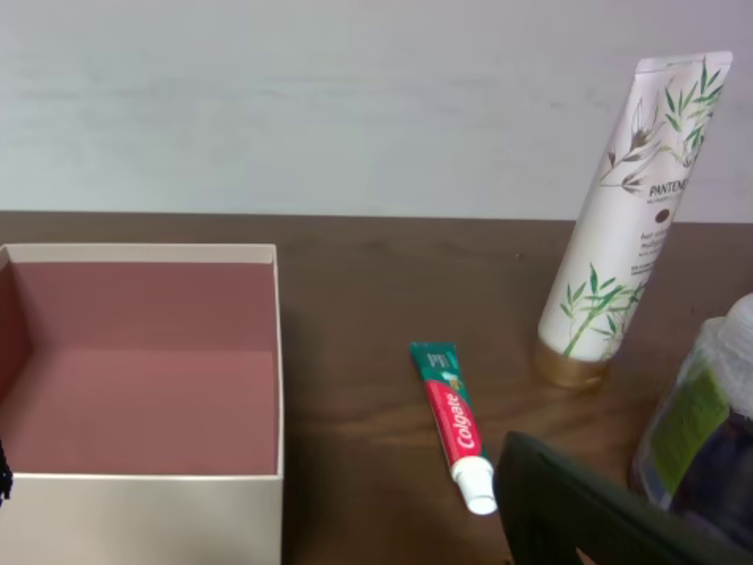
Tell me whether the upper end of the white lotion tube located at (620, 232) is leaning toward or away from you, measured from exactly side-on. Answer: toward me
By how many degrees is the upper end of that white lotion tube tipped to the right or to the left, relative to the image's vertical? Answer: to the right by 21 degrees
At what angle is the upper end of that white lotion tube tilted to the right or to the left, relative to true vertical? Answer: to the left by 1 degree
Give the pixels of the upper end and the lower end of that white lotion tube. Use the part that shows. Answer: (691, 52) and (561, 384)
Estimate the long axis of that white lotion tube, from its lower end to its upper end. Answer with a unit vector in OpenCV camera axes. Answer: [0.11, -0.87, -0.49]
